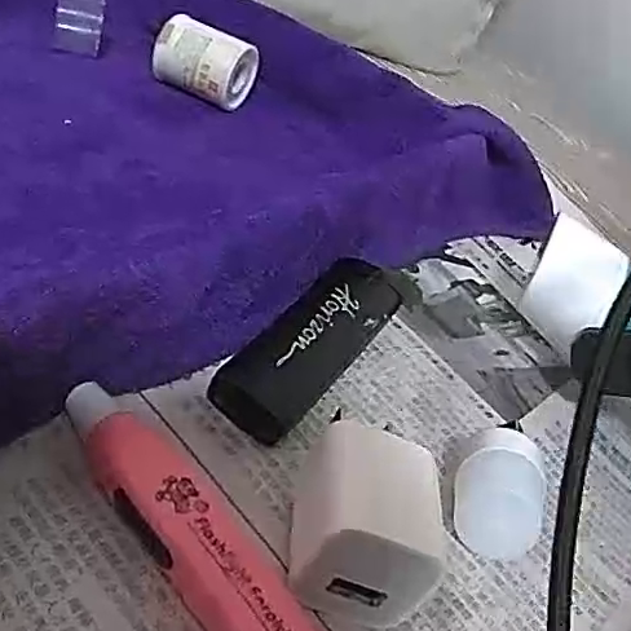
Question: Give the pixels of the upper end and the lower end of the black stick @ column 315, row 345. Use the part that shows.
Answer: column 397, row 260 and column 231, row 428

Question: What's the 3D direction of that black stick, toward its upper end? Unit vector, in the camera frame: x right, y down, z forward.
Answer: [0.45, -0.41, 0.79]

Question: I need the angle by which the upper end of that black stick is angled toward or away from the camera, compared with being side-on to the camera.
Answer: away by 53°

